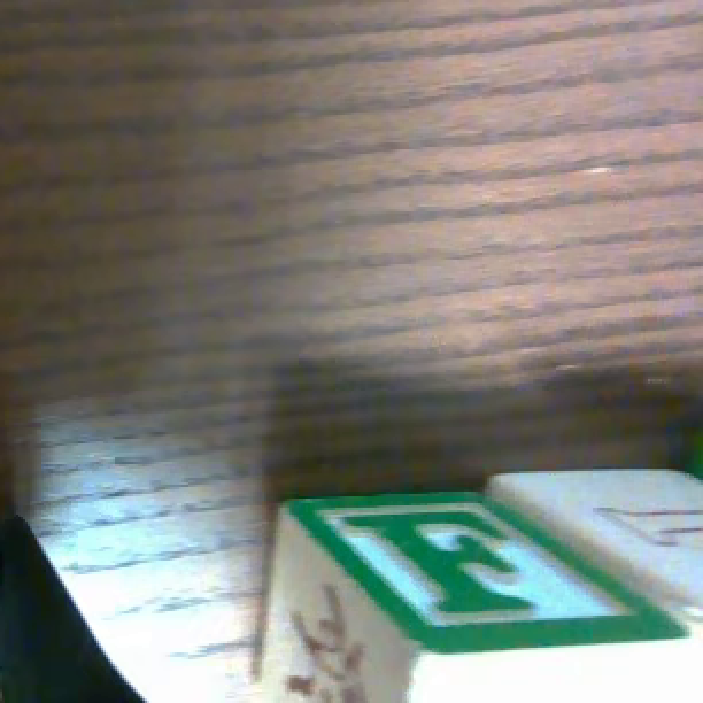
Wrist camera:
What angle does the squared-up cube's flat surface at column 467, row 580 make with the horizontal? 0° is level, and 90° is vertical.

88 degrees

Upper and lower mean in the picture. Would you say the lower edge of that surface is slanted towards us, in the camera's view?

yep

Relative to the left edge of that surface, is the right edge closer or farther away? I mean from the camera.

farther away

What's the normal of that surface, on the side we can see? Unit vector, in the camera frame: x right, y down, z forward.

(0.13, -0.94, -0.31)

